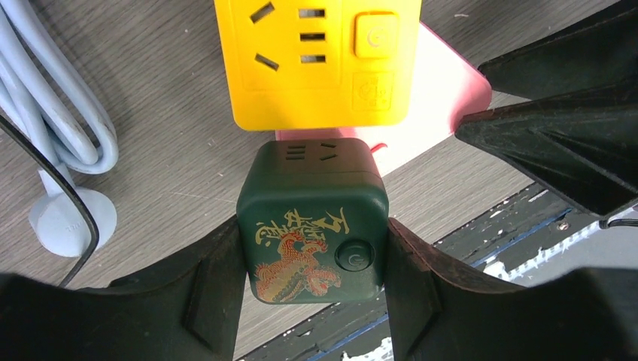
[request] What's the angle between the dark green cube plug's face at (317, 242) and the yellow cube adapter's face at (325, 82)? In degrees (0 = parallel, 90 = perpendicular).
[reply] 9°.
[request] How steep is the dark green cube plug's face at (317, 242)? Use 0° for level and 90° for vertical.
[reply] 15°.
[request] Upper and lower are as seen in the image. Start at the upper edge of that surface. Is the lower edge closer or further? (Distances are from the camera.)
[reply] Further.
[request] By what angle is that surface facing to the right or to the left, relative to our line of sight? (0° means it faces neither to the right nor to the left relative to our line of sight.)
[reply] Right by 1°.
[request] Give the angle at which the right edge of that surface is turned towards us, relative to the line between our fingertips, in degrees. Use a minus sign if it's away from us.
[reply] -1
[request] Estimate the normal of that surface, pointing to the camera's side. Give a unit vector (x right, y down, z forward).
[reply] (0.02, 0.42, -0.91)
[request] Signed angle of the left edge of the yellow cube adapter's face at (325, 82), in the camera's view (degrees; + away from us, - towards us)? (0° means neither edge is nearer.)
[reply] -2
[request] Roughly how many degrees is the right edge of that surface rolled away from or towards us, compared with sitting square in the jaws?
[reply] Away by 1°.
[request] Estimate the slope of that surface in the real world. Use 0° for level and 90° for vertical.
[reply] 13°.
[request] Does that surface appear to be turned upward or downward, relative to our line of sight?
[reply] Down.
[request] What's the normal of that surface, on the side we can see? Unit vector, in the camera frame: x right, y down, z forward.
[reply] (0.02, 0.56, -0.83)
